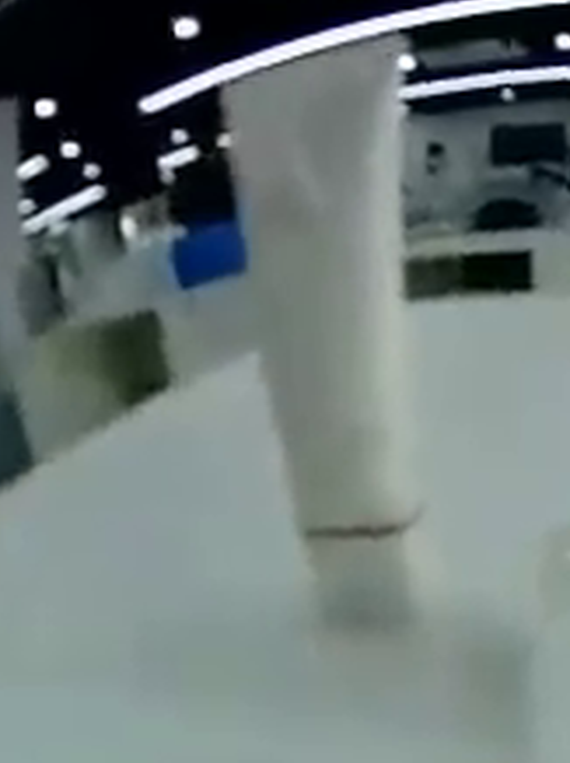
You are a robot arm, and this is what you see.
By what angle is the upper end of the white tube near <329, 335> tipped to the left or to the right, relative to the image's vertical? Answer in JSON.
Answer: {"direction": "left", "degrees": 7}
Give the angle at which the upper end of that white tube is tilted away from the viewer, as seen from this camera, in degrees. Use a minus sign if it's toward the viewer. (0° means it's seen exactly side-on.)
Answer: -6
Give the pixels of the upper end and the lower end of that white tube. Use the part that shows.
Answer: <308, 51> and <380, 625>
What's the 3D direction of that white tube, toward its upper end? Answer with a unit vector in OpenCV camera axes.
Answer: (-0.20, -0.97, -0.13)
